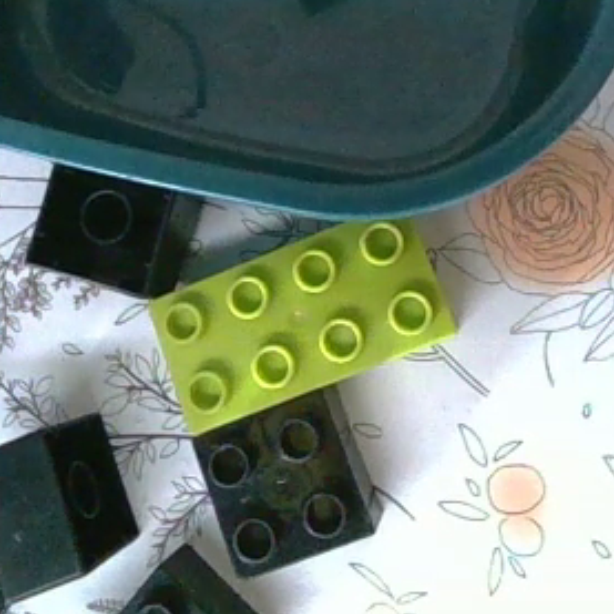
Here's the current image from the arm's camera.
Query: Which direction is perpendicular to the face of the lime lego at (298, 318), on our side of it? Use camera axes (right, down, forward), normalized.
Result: (-0.17, 0.00, -0.99)
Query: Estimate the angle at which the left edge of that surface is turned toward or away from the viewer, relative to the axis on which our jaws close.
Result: 10 degrees away
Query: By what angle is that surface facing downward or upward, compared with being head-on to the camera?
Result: 1 degree down
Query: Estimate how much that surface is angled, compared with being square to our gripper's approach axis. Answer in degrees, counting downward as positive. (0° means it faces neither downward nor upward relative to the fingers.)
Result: -36
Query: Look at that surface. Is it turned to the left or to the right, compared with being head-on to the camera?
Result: Left
